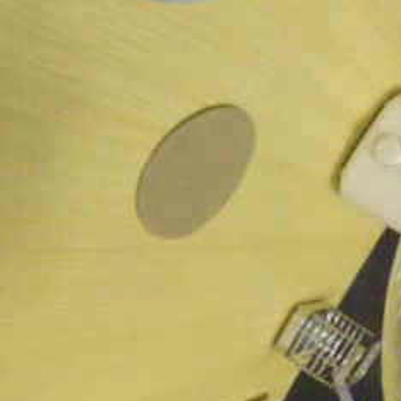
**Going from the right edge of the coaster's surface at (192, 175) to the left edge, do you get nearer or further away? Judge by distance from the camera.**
nearer

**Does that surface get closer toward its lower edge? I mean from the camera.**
no

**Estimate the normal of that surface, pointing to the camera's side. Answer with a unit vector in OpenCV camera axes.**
(0.68, 0.47, -0.57)

